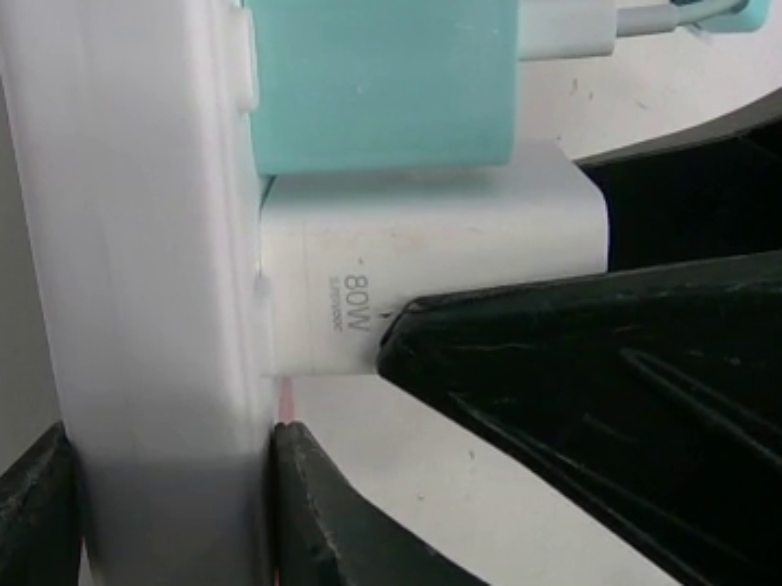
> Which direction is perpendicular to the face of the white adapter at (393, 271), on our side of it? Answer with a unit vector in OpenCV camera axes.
(0.17, 0.27, -0.95)
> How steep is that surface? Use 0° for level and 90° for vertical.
43°
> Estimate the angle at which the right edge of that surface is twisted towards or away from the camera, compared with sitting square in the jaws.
1° towards the camera
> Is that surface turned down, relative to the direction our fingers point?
Nope
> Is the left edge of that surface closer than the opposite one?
Yep
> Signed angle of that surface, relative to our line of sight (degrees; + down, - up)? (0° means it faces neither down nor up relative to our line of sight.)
14
